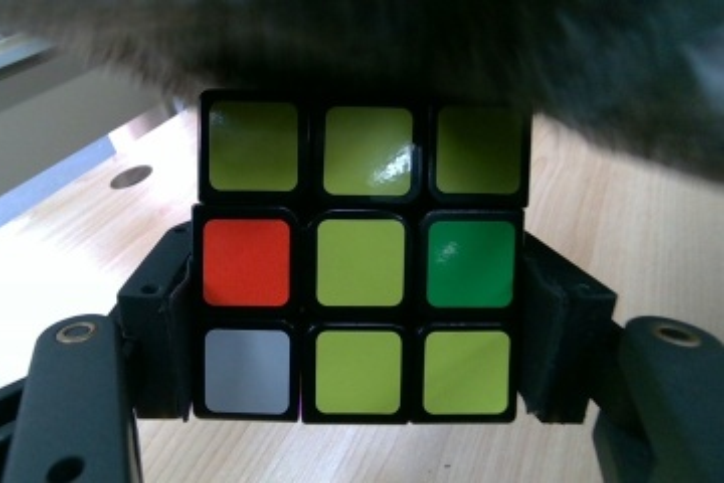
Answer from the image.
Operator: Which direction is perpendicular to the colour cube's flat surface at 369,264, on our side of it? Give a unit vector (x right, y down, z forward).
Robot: (0.12, 0.05, -0.99)
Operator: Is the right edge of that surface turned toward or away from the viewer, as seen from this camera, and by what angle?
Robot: away from the viewer by 8 deg
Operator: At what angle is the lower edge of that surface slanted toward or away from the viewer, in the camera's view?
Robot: away from the viewer by 6 deg
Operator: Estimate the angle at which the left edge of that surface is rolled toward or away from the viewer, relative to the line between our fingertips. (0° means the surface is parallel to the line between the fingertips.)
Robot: away from the viewer by 2 deg
